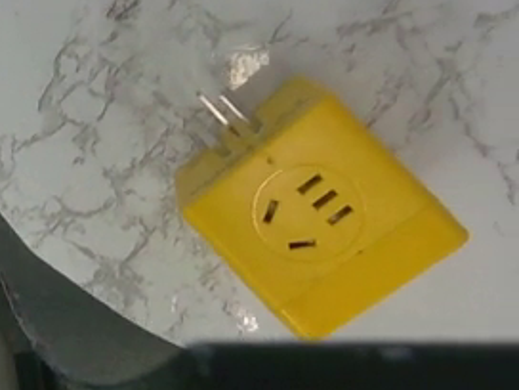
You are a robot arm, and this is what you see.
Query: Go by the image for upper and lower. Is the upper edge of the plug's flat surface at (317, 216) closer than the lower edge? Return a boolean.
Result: True
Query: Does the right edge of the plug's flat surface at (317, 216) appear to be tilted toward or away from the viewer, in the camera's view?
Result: Away from the viewer
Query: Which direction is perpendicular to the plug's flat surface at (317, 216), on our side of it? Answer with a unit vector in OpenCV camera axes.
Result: x=0.11, y=0.25, z=-0.96
